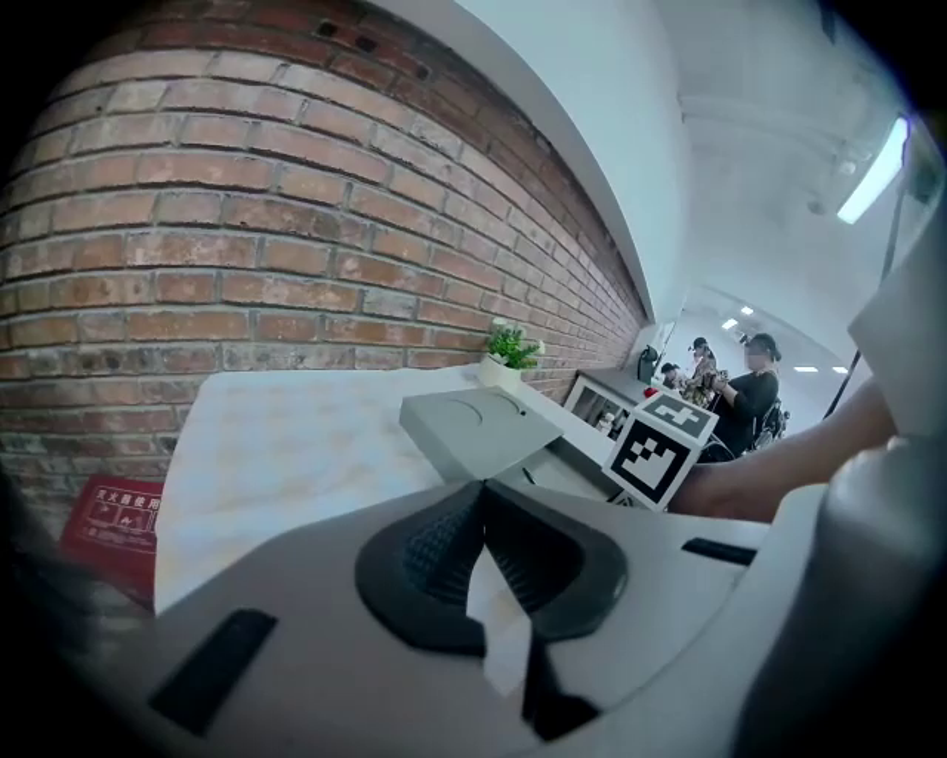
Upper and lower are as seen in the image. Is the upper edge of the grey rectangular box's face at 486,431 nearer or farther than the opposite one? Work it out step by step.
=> Normal (right, down, forward): (0.30, -0.88, -0.37)
Result: Farther.
